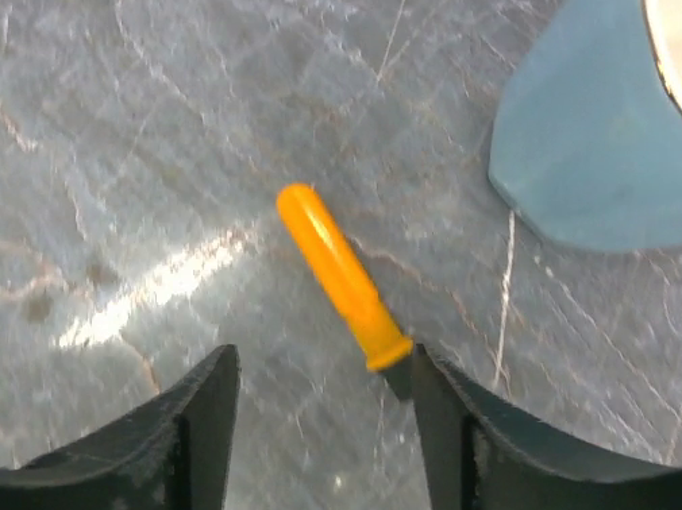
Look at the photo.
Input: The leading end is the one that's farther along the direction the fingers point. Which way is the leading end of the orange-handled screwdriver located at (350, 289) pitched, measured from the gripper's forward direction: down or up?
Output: up
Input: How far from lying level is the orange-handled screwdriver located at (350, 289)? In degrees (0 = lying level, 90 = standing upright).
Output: 1°
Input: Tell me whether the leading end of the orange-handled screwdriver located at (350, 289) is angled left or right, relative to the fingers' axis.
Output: left
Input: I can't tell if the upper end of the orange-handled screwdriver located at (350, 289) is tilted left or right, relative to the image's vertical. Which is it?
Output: left
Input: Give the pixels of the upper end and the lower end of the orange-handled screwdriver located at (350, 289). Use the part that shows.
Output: (286, 187) and (413, 393)
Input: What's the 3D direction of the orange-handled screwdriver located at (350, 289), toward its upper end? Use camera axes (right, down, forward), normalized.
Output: [-0.52, -0.85, 0.03]
